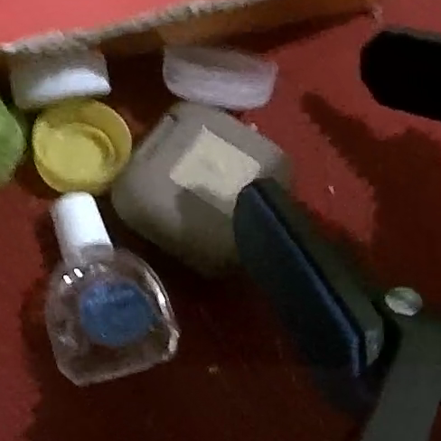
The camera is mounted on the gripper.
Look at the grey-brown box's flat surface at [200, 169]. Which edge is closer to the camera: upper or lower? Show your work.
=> Normal (right, down, forward): [0.30, -0.41, -0.86]
Result: lower
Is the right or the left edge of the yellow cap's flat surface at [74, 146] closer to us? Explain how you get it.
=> Normal (right, down, forward): [0.42, -0.35, -0.84]
Result: left
